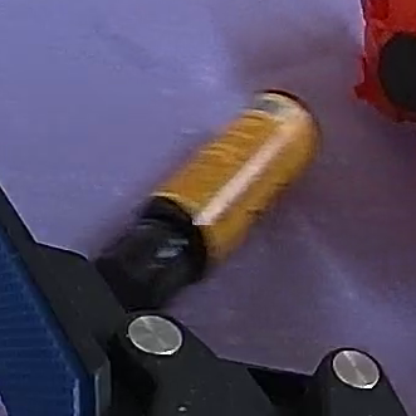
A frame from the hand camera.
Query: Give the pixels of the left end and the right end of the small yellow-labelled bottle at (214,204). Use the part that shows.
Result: (114,294) and (306,107)
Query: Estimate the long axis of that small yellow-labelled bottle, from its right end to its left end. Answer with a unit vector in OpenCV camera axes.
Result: x=-0.61, y=0.54, z=-0.58
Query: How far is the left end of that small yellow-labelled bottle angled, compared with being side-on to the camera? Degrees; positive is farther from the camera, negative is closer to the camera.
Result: -37
